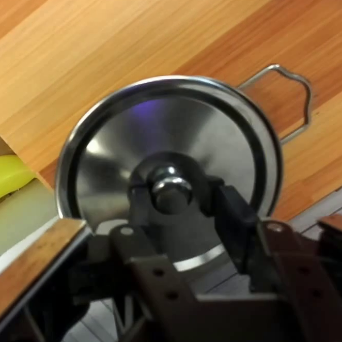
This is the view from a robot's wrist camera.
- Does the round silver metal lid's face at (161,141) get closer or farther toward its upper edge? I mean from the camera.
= Closer
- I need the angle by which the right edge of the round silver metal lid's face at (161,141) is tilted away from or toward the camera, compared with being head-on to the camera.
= 9° away from the camera
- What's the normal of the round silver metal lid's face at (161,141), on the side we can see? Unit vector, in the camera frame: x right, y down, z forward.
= x=0.17, y=0.35, z=-0.92
